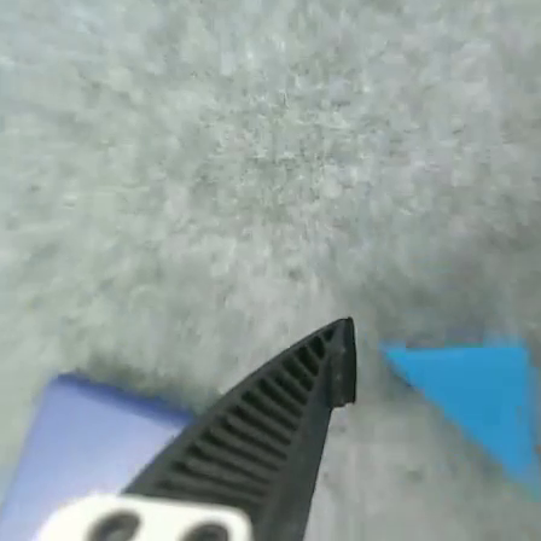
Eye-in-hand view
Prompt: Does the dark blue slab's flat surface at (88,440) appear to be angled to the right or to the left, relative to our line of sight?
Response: to the left

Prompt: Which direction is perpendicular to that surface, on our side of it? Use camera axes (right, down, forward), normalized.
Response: [-0.19, 0.05, -0.98]

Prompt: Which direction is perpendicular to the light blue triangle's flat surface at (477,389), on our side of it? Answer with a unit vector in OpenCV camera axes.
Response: [-0.20, -0.06, -0.98]

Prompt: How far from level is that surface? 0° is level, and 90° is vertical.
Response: 3 degrees

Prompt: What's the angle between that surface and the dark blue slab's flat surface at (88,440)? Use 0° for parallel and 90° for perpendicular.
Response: 7 degrees

